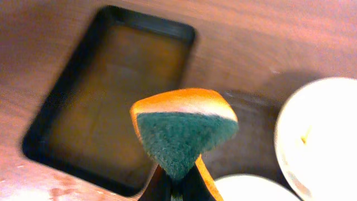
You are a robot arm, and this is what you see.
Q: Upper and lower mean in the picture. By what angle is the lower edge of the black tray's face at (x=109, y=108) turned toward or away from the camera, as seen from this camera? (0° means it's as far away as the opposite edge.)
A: 17 deg toward
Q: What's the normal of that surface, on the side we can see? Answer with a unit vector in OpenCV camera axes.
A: x=-0.01, y=-0.31, z=-0.95
